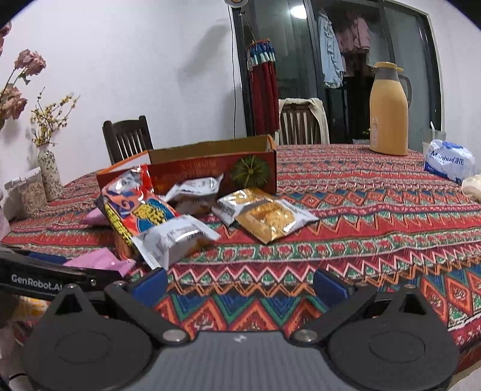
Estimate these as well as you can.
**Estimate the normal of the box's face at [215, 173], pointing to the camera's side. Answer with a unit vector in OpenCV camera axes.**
[-0.07, 0.38, -0.92]

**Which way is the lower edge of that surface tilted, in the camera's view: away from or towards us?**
away from us

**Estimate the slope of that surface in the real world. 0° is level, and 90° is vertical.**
89°

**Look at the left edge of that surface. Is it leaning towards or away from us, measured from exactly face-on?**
away from us

